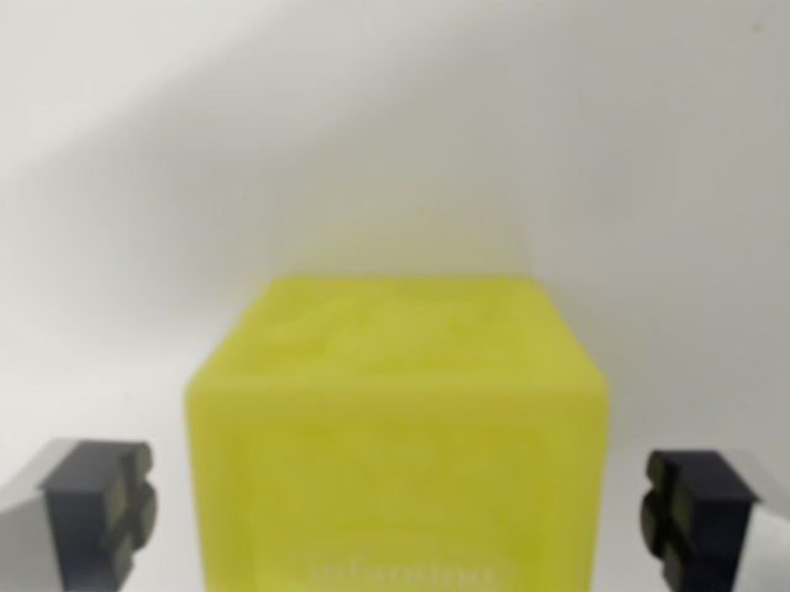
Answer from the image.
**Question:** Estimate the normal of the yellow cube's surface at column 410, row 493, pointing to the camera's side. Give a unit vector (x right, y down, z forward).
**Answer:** (0.01, 0.22, -0.97)

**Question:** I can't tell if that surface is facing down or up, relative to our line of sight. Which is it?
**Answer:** down

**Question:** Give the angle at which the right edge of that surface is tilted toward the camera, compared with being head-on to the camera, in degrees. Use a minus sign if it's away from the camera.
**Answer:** -2

